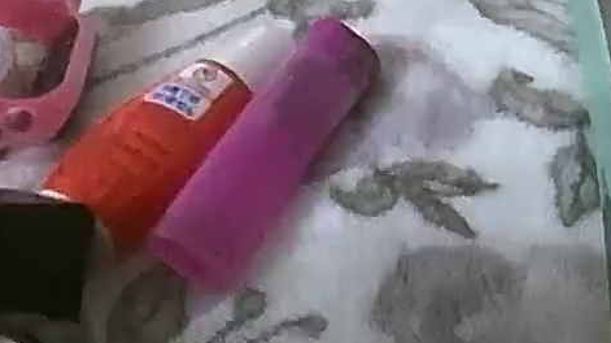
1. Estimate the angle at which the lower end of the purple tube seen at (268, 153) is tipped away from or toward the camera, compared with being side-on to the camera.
toward by 37 deg
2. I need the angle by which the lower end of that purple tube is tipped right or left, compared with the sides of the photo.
left by 34 deg
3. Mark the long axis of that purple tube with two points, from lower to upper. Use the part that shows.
(186, 282) and (354, 30)
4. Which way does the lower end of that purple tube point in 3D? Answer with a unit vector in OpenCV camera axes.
x=-0.41, y=0.70, z=-0.59
